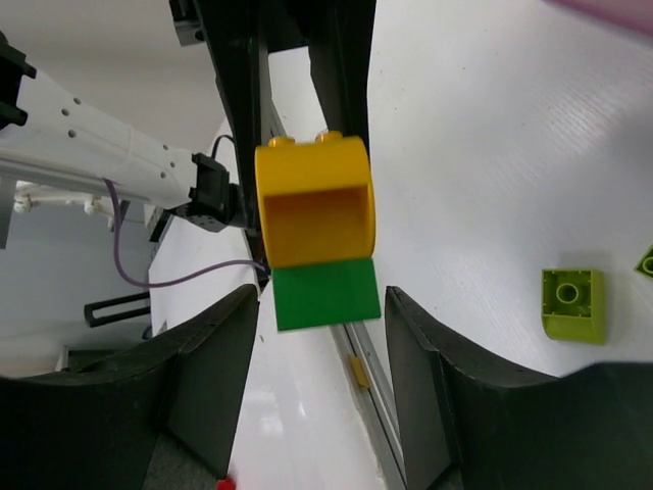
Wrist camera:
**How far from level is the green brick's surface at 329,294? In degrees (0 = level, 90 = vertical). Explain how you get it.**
Normal (right, down, forward): (0.01, 0.02, -1.00)
Up: (-0.78, -0.15, -0.61)
Result: 54°.

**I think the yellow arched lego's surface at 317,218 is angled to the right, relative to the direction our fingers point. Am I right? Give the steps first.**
Normal (right, down, forward): (0.09, 0.30, -0.95)
Fingers: (0.02, -0.77, 0.64)
Result: Yes.

